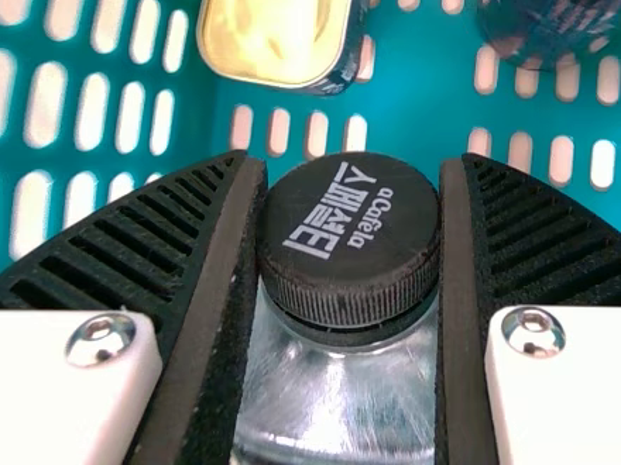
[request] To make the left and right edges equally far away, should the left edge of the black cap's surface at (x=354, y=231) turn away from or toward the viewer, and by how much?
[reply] Turn it 7 degrees toward the viewer.
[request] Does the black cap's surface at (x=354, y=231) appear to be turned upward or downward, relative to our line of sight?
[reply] Upward.
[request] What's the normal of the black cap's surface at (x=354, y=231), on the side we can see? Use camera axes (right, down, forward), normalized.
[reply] (-0.15, -0.64, -0.75)
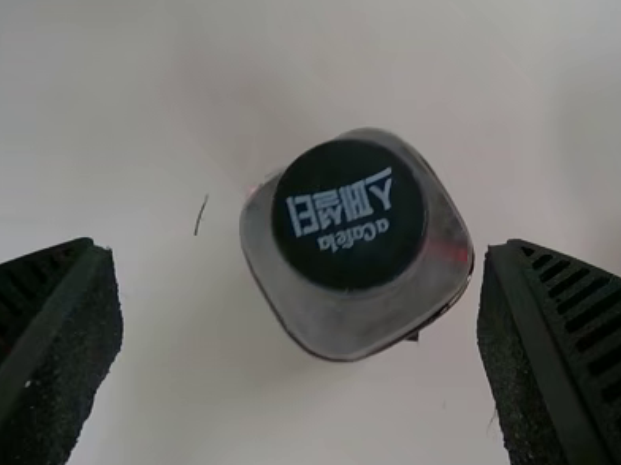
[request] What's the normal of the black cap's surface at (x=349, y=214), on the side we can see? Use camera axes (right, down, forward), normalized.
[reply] (-0.12, -0.14, -0.98)
